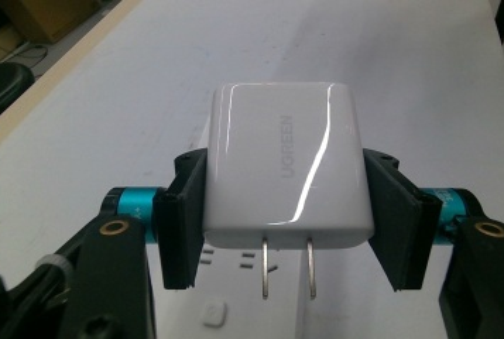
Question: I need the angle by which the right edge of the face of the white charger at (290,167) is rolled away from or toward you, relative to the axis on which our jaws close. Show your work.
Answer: Normal (right, down, forward): x=-0.03, y=-0.44, z=-0.90
Line between the fingertips: x=1.00, y=0.00, z=-0.01
Result: Toward by 1 degree.

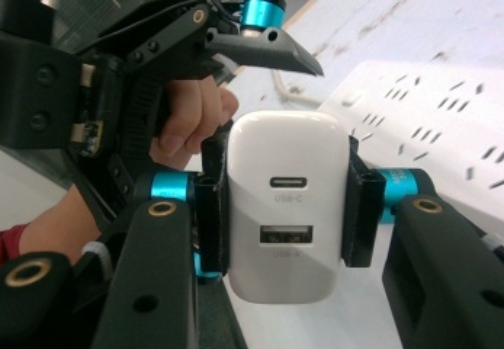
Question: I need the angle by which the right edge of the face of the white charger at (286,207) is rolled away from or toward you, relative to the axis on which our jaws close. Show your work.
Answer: Normal (right, down, forward): x=-0.02, y=0.17, z=-0.99
Line between the fingertips: x=1.00, y=0.01, z=0.01
Result: Toward by 2 degrees.

